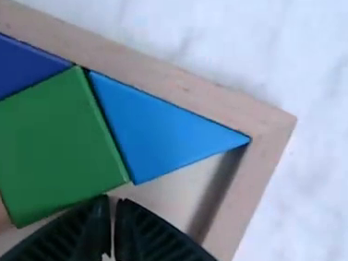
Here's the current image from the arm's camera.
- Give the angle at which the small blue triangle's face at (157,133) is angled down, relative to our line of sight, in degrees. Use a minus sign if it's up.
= 5
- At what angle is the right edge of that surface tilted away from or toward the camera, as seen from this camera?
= 2 degrees away
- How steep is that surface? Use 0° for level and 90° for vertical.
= 1 degree
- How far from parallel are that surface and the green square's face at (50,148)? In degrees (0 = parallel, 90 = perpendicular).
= 2 degrees
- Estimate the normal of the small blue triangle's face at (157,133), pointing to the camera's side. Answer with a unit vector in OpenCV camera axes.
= [0.08, 0.09, -0.99]
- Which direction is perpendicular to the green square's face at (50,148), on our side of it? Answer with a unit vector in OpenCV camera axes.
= [0.04, 0.10, -0.99]
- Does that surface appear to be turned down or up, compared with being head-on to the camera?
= down
